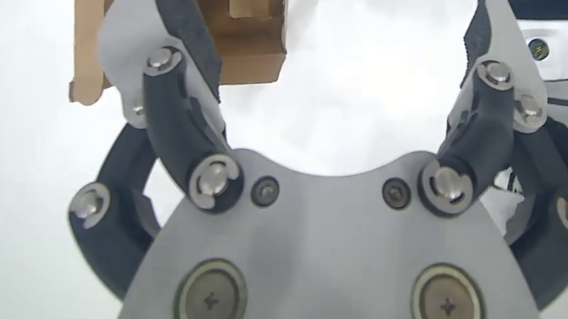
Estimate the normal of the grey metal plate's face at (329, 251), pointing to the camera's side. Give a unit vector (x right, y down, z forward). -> x=-0.08, y=-0.43, z=-0.90
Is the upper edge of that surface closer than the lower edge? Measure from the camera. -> No.
